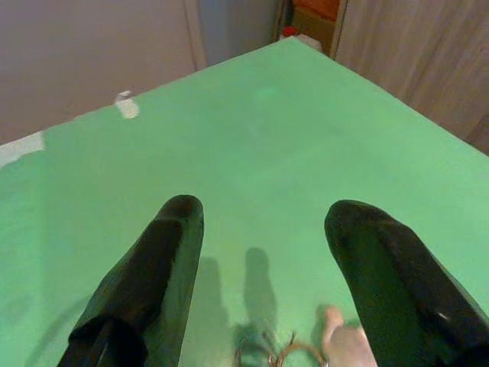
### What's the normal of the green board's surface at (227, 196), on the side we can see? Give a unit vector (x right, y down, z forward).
x=-0.01, y=-0.61, z=-0.79

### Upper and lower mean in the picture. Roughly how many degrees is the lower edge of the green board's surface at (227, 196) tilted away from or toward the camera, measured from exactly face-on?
35 degrees toward

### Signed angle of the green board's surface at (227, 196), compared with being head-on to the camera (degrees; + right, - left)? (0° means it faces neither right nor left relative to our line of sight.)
-4

